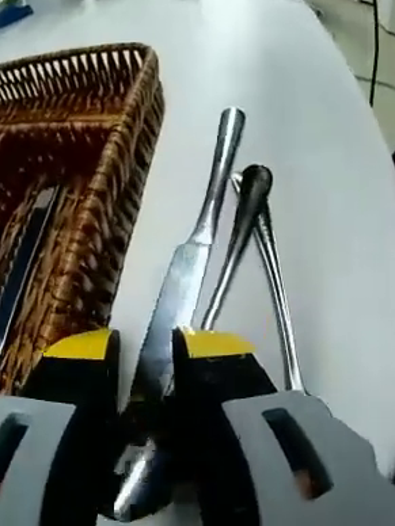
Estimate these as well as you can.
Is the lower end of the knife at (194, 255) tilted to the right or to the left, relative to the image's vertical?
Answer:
left
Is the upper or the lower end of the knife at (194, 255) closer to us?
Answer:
lower
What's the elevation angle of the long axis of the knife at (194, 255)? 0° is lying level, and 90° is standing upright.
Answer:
1°
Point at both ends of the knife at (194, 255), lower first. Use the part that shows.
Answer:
(138, 396) and (236, 108)
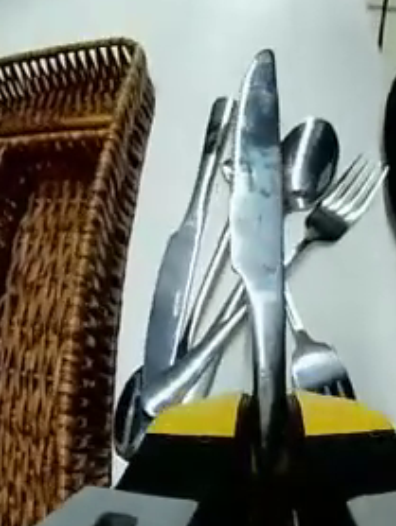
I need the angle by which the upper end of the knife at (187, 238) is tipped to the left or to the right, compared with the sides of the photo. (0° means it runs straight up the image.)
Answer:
15° right
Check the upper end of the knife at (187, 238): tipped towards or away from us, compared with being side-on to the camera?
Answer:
away
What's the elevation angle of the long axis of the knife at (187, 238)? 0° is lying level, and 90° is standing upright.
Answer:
0°
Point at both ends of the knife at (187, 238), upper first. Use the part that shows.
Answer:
(228, 99) and (151, 378)
